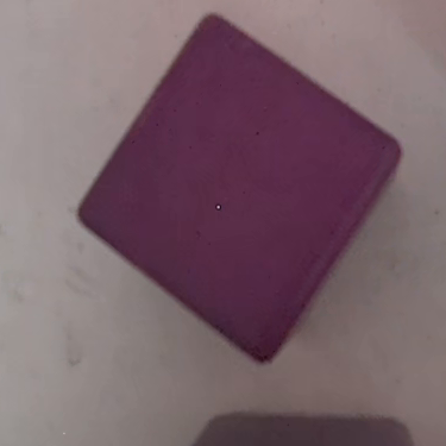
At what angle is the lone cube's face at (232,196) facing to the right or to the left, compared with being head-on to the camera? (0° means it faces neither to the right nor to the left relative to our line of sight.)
To the left by 9°
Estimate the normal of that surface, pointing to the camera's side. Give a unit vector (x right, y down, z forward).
[-0.16, 0.00, -0.99]
